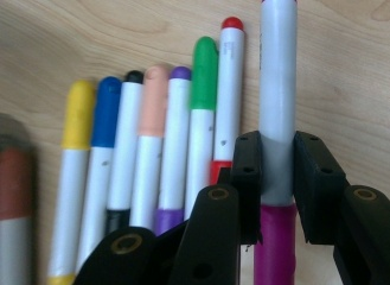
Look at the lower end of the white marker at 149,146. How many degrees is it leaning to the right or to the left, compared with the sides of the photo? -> to the left by 6°
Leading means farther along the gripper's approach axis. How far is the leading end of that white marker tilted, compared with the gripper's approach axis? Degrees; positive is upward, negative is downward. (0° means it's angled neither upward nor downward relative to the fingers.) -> 69
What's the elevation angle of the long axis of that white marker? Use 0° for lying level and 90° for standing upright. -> 1°
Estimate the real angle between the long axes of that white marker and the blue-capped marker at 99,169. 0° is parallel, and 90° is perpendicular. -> 1°
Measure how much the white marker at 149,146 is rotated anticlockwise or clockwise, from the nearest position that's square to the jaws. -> clockwise by 5°
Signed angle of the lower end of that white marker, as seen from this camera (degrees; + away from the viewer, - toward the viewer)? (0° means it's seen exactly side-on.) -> 0
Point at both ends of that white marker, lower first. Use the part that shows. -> 140,231 and 158,65
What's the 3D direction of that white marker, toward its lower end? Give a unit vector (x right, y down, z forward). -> (-0.10, 0.99, -0.03)
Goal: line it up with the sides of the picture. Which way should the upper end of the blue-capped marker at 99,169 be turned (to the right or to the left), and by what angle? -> turn it to the left by 6°
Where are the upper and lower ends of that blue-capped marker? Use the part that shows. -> 110,76 and 87,271
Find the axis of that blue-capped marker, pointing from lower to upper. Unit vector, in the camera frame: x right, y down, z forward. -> (0.10, -0.99, 0.02)
